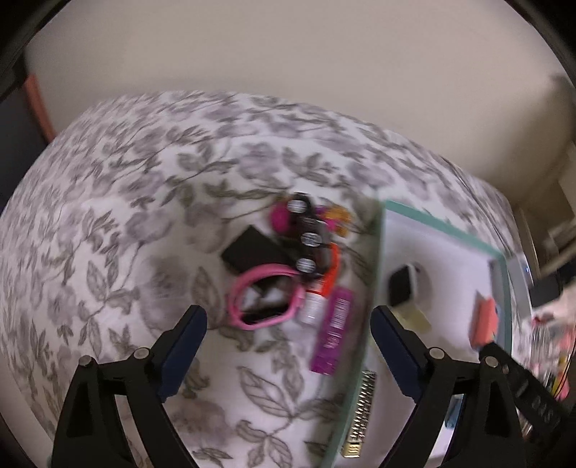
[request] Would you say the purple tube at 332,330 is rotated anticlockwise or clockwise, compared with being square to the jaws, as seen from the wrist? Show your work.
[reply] Ends: upper 343,287; lower 318,373
Axis, lower to upper (right, down, forward): [0.32, -0.81, 0.49]
Fingers: [-0.01, -0.21, 0.98]
Result: clockwise
